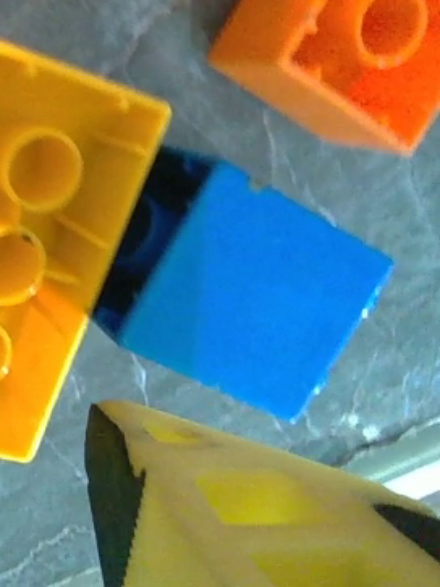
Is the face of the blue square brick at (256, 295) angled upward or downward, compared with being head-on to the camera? down
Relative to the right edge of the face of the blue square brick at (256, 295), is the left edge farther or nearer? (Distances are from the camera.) nearer
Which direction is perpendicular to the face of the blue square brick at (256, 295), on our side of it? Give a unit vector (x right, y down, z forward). x=0.55, y=0.37, z=-0.75
